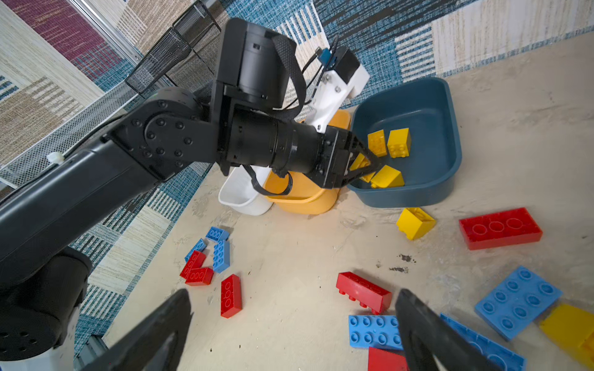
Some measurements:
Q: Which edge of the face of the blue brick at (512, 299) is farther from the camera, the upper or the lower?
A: The upper edge.
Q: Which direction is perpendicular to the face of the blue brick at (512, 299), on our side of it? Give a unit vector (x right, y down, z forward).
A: (-0.52, -0.65, -0.56)
